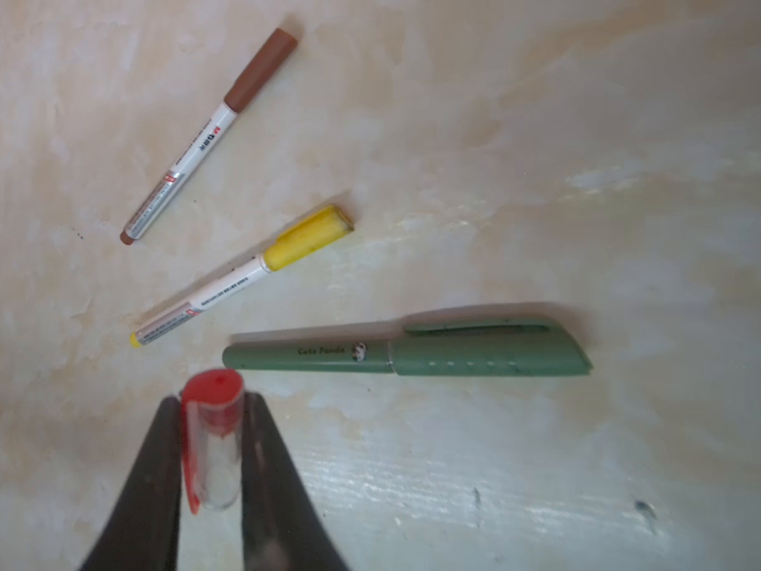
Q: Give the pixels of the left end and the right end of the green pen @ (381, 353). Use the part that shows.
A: (222, 359) and (585, 345)
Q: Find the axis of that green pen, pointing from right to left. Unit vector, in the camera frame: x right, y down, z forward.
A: [-0.95, 0.16, 0.27]
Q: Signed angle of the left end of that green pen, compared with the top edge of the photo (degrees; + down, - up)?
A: 2
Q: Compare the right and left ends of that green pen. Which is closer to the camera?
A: the right end
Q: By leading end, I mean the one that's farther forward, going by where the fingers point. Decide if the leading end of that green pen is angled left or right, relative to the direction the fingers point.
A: left
